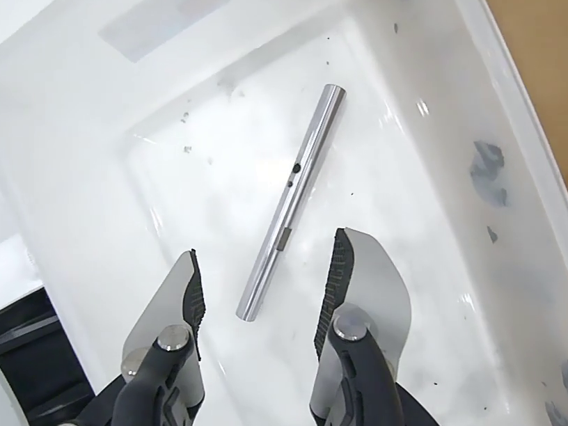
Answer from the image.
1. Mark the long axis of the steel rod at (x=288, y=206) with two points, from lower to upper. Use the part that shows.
(x=243, y=320) and (x=335, y=85)
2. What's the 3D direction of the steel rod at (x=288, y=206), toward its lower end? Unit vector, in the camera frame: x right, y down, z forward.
(-0.37, 0.93, 0.08)
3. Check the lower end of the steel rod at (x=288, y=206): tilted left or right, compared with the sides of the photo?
left
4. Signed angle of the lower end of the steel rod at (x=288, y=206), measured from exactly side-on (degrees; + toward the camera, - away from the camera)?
-4
